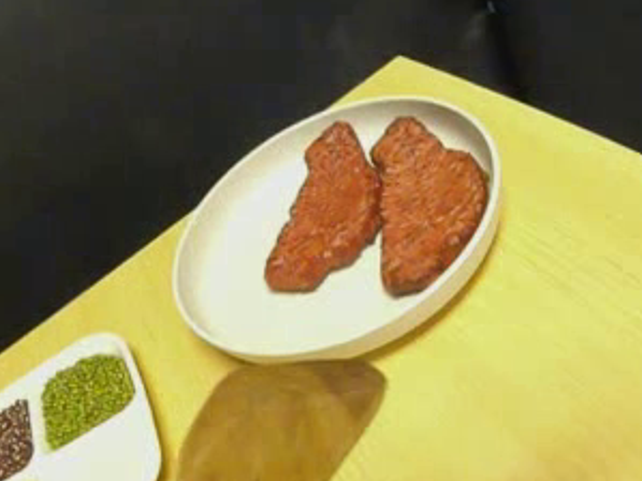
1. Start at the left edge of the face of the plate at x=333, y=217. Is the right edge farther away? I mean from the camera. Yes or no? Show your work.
Normal (right, down, forward): [-0.53, -0.56, -0.64]
Result: no
